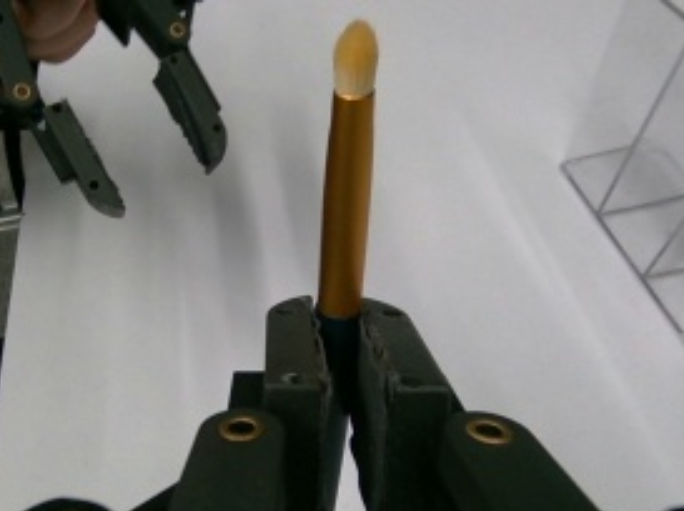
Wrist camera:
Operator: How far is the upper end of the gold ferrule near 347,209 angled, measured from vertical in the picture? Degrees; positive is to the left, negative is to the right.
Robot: -3
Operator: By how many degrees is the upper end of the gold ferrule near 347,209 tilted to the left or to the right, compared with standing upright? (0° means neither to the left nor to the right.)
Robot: right by 5 degrees
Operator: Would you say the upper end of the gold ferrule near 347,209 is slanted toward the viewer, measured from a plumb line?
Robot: no
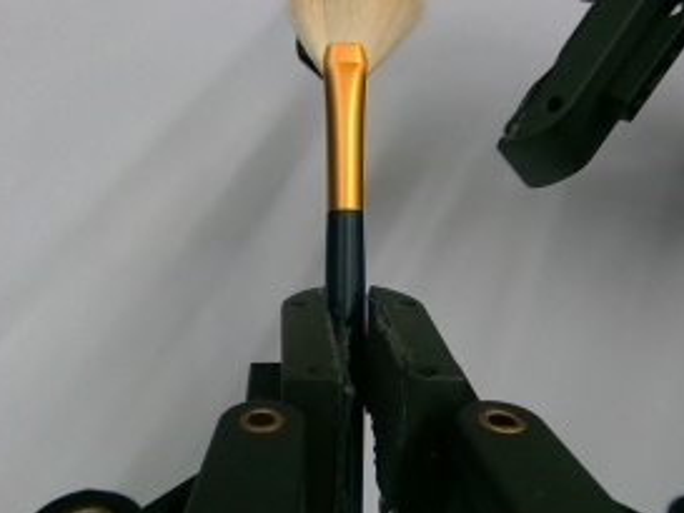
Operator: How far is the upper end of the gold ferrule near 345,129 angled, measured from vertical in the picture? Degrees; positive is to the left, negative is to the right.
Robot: 0
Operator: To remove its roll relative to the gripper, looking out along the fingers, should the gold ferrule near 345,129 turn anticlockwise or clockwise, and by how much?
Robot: 0 degrees
